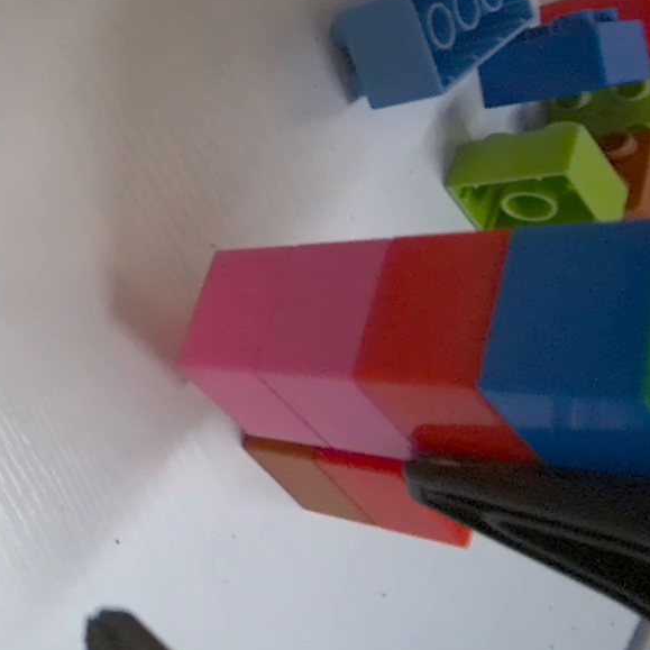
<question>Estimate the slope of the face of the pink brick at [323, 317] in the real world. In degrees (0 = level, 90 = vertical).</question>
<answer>86°</answer>
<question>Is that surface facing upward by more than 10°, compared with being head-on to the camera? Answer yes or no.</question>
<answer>yes</answer>
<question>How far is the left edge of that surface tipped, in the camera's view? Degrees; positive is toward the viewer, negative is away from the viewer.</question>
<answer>-28</answer>
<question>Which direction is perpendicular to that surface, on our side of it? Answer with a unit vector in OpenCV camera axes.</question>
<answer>x=-0.41, y=-0.47, z=-0.78</answer>
